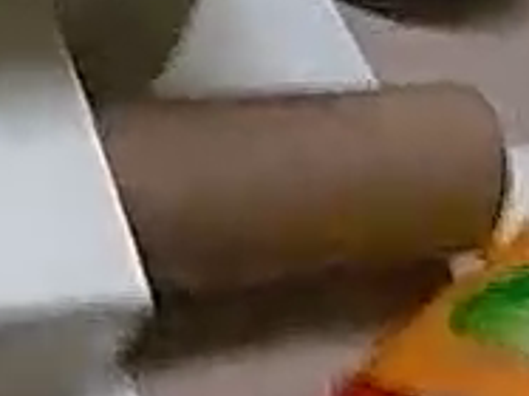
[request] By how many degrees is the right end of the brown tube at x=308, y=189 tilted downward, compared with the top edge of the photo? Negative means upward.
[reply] -5
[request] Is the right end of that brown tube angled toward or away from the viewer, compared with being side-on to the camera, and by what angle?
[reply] Away by 32°.
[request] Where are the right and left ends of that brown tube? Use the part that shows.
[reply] x=507, y=173 and x=106, y=206
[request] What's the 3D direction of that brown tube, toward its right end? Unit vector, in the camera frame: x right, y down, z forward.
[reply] (0.87, -0.07, 0.49)
